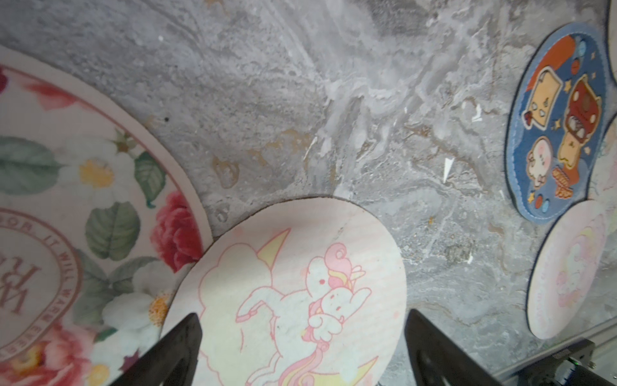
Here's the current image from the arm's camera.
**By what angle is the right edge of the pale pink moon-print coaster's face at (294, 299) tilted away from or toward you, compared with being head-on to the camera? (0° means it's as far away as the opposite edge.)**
away from me by 22°

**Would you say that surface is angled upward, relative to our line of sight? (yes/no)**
no

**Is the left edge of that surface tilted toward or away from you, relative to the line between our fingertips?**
toward me

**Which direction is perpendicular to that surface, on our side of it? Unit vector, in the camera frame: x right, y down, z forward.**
(0.37, 0.17, -0.91)

